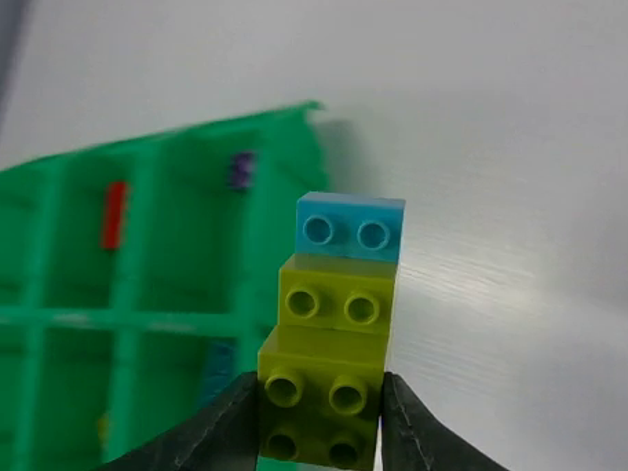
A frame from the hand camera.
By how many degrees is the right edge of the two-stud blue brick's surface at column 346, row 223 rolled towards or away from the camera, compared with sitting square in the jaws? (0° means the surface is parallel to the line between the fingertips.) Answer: towards by 5 deg
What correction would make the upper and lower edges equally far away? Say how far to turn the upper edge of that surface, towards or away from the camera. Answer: turn it away from the camera by 1 deg
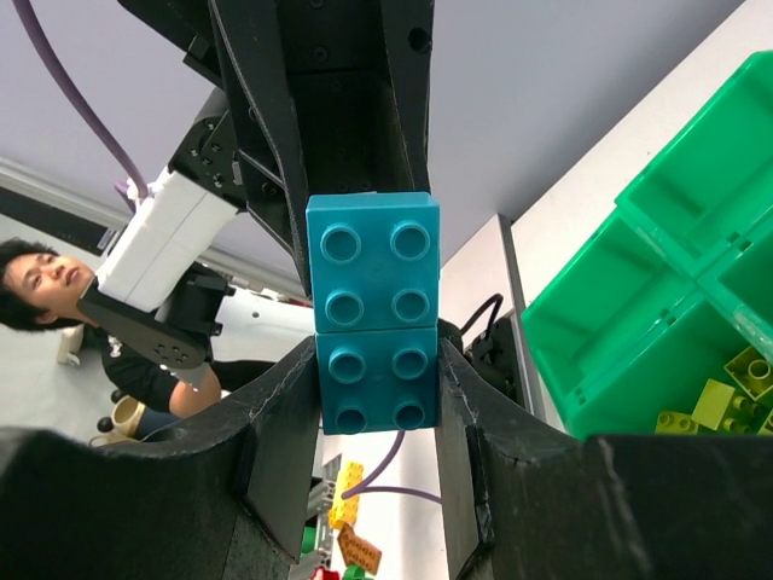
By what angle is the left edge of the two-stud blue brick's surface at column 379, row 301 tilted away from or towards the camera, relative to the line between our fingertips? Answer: towards by 4 deg
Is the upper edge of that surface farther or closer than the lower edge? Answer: closer
